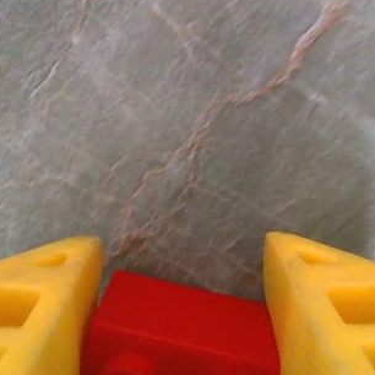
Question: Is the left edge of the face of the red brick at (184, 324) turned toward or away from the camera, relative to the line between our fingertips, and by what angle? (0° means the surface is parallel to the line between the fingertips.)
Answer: Toward the camera by 10°.

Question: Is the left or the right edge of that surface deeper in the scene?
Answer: The right edge.

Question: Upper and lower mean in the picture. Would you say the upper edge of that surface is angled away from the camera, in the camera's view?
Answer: Yes.

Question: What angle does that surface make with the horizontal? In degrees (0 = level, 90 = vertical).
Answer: 87°.

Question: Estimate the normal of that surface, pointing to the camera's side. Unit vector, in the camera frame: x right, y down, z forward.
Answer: x=0.18, y=-0.93, z=-0.34

